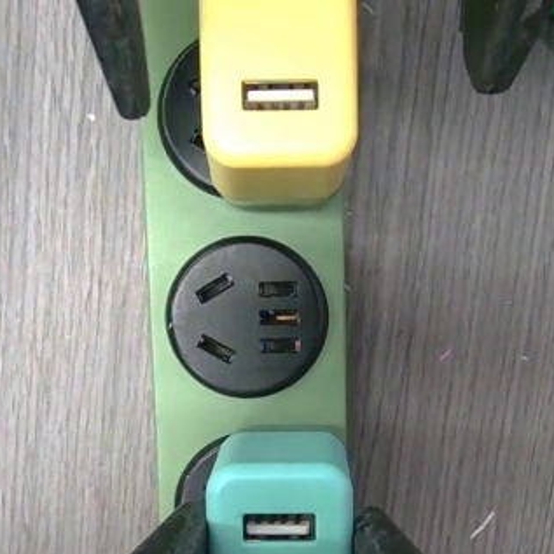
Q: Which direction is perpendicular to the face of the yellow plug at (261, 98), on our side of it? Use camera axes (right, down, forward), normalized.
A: [0.03, -0.05, -1.00]
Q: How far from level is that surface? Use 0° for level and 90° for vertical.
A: 2 deg
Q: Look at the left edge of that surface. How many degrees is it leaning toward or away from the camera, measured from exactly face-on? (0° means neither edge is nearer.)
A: 1 deg toward
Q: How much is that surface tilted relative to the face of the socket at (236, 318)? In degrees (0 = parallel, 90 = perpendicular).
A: 2 deg
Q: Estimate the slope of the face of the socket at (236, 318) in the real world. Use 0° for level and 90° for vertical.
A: 1 deg
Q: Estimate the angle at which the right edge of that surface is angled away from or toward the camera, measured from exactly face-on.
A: 3 deg toward
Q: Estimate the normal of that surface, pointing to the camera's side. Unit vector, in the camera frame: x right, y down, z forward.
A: [0.01, -0.03, -1.00]
